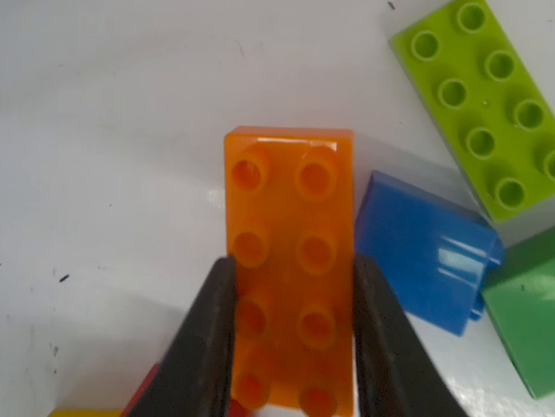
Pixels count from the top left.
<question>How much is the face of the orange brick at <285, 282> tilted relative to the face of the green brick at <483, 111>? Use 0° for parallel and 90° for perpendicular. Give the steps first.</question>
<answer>Normal (right, down, forward): [-0.16, 0.26, -0.95]
Other normal: [-0.17, 0.30, -0.94]
Result: 3°</answer>
